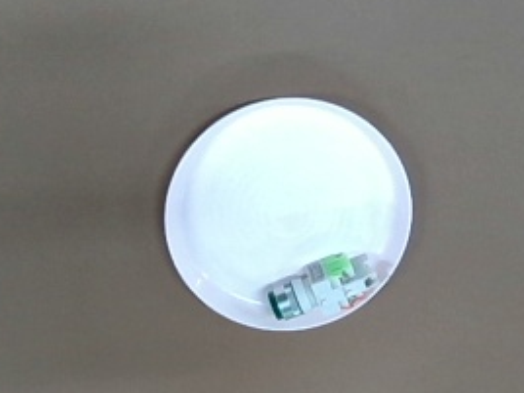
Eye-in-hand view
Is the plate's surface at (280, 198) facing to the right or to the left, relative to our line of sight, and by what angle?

Right by 6°.

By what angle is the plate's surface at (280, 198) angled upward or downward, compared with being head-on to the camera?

Down by 19°.

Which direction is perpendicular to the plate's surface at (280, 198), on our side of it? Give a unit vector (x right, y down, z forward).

(0.07, 0.32, -0.94)

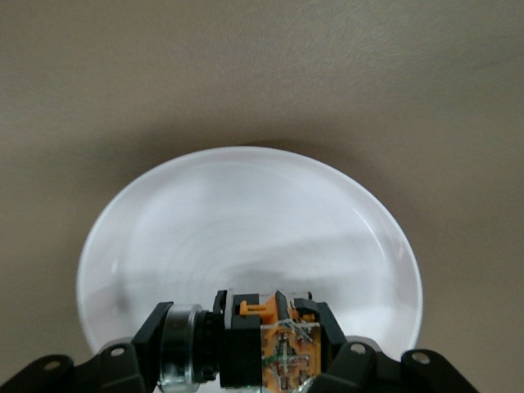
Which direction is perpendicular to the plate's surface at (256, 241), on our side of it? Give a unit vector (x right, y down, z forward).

(-0.04, 0.31, -0.95)

